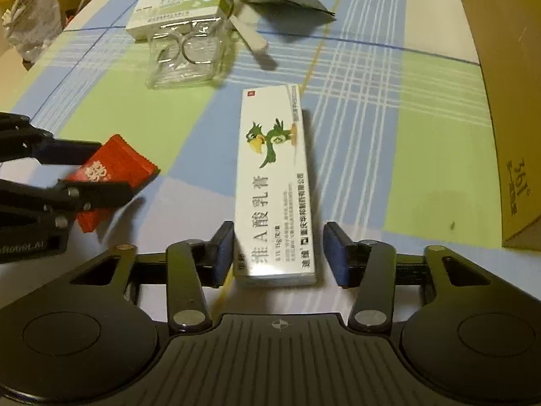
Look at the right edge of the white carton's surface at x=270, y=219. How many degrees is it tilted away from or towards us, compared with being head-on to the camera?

Towards by 8 deg

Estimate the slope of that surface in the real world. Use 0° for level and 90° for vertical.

0 deg

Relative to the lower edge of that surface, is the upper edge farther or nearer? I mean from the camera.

Farther

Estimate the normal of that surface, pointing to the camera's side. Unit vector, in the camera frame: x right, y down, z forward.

[-0.13, -0.40, -0.90]

